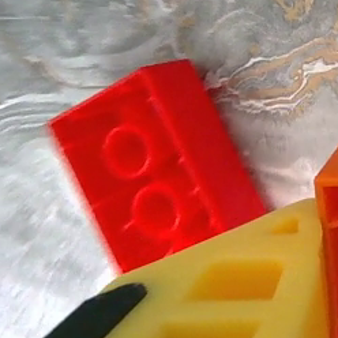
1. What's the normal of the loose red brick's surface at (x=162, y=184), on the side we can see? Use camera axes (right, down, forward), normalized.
x=-0.52, y=0.26, z=-0.81
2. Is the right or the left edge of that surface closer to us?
Right.
